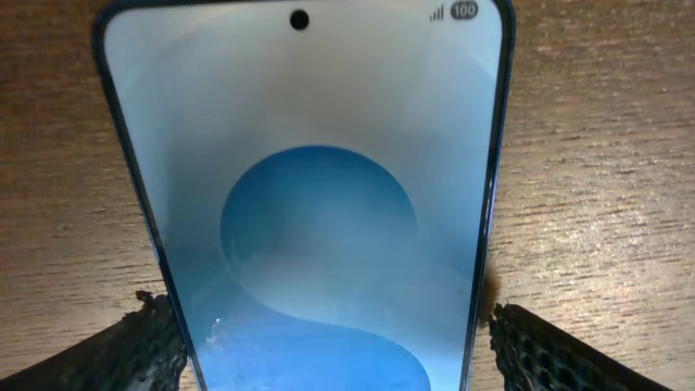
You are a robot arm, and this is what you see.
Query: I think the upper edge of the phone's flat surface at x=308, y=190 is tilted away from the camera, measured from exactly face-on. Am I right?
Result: No.
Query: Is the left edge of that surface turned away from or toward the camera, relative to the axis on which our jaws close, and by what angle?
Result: Toward by 2 deg.
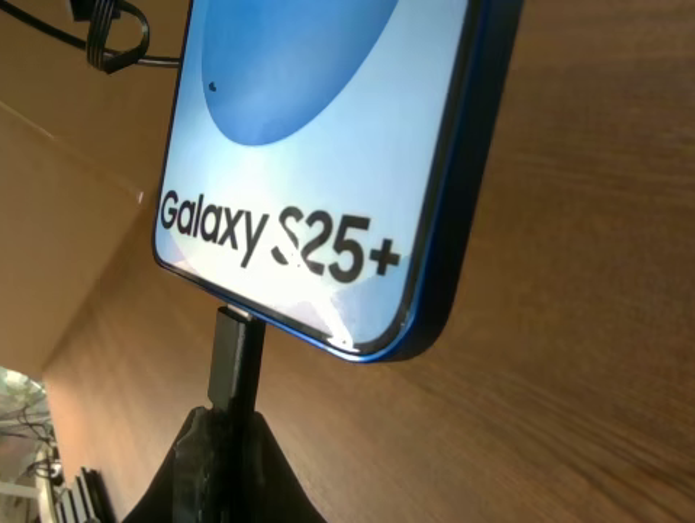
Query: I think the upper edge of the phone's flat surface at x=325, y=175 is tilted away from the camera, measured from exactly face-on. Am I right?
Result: Yes.
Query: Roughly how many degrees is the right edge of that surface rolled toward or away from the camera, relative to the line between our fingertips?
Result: Toward by 52 deg.
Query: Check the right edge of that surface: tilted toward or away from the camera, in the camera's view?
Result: Toward.
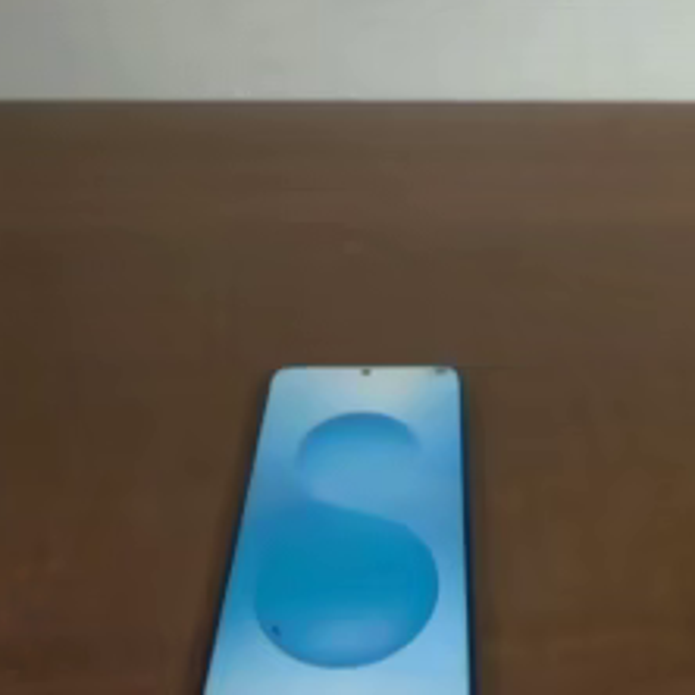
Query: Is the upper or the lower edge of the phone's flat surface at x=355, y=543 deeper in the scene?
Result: Upper.
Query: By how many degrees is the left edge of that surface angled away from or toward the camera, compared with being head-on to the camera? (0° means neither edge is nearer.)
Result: Away by 3 deg.
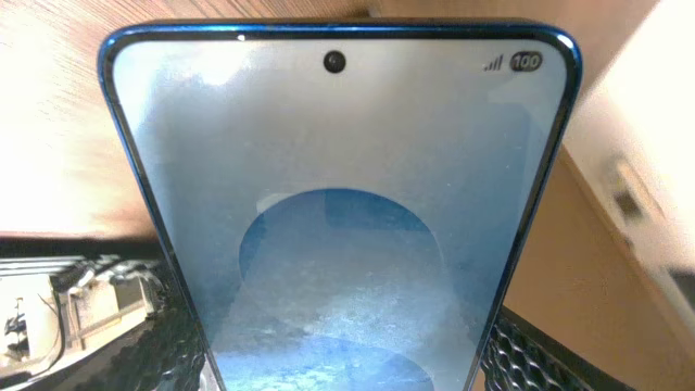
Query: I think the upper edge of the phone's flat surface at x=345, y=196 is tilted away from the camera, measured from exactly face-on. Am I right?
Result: No.
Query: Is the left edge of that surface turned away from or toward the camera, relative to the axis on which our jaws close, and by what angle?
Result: 0 deg.
